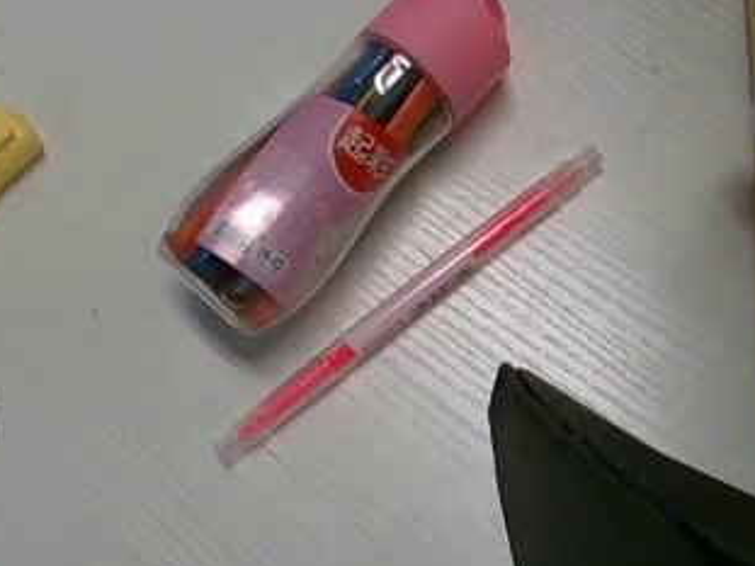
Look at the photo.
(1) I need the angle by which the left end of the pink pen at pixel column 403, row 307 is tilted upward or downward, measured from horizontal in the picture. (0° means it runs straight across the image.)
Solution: 39 degrees downward
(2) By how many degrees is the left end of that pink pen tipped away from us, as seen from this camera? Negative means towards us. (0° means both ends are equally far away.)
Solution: -7
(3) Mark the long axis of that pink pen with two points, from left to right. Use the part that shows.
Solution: column 217, row 456 and column 596, row 152
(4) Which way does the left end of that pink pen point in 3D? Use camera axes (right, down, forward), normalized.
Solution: x=-0.77, y=0.62, z=-0.11
